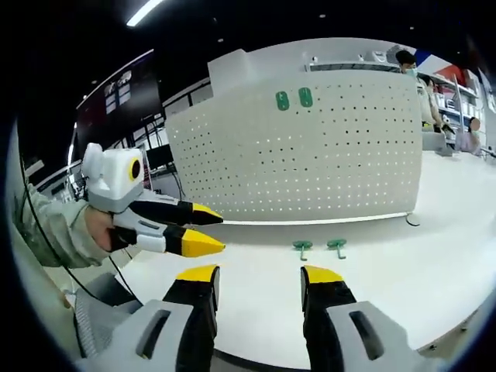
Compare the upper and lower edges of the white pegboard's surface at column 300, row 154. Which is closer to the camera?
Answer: Upper
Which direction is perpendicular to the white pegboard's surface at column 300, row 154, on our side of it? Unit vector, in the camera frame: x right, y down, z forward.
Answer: (-0.35, 0.39, -0.85)
